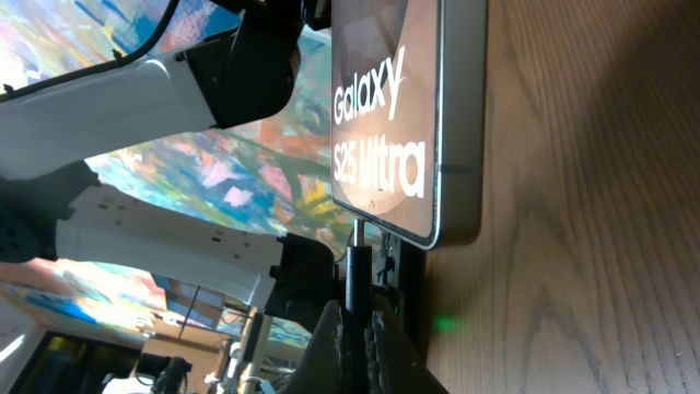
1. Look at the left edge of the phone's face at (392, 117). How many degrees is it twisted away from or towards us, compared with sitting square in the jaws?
Away by 76 deg.
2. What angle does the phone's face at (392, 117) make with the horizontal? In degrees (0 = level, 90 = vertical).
20 deg.
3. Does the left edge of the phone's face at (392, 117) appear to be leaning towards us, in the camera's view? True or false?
False.
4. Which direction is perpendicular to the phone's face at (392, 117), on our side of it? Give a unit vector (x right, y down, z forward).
x=-0.97, y=0.01, z=-0.25
